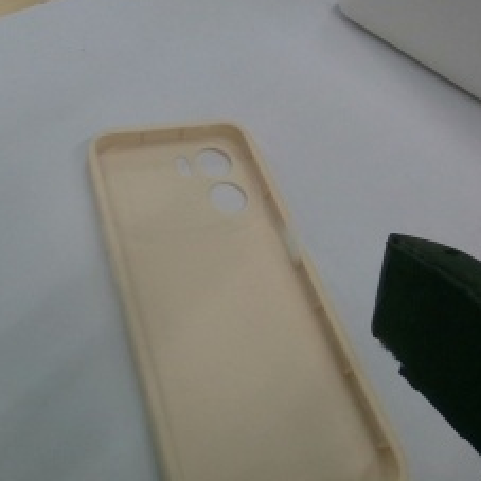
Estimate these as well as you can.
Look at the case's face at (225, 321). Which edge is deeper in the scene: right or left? Right.
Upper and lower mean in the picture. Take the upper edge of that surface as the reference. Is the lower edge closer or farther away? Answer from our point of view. Closer.
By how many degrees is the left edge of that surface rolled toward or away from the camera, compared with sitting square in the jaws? Toward by 8°.
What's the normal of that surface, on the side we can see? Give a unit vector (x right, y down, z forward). x=0.34, y=-0.50, z=-0.80
